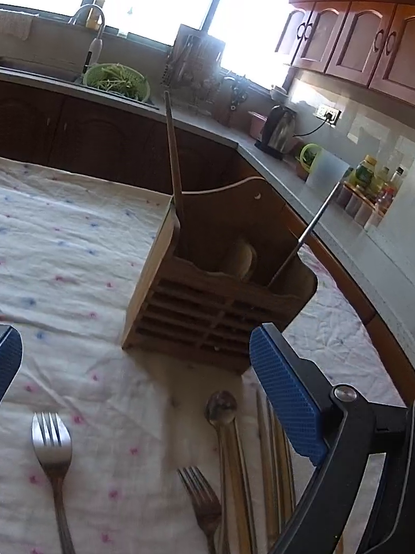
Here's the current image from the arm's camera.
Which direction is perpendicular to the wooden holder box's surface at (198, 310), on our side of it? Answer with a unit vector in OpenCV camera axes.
(0.11, 0.62, -0.78)

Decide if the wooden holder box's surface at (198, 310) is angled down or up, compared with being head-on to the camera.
Down

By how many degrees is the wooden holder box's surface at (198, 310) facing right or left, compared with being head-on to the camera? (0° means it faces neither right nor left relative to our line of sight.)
Right by 7°

